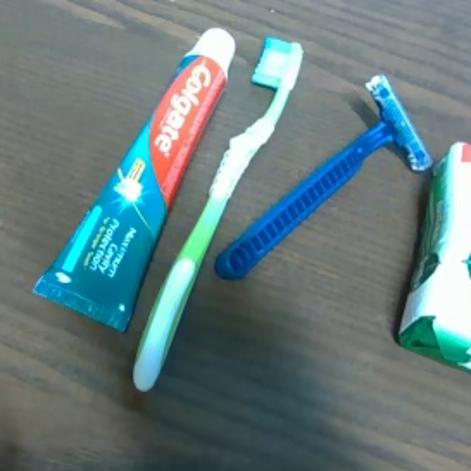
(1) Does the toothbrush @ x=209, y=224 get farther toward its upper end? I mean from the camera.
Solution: Yes
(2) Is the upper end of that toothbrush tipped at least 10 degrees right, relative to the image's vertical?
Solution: Yes
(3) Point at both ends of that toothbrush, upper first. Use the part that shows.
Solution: x=300, y=45 and x=127, y=384
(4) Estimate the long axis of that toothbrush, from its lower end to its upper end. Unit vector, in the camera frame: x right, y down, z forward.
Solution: x=0.33, y=-0.71, z=0.62
